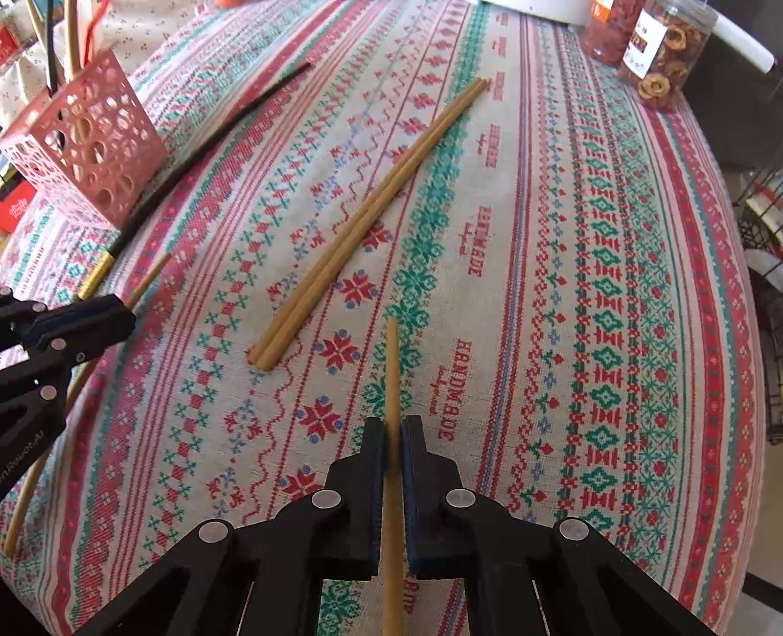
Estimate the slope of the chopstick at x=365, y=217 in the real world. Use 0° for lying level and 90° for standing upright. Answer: 0 degrees
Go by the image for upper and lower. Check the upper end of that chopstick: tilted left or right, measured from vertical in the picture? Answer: right
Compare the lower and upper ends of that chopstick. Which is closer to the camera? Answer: lower
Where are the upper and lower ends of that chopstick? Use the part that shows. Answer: x=483, y=79 and x=258, y=367
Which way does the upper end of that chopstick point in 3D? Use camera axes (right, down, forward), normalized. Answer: x=0.51, y=-0.81, z=0.29
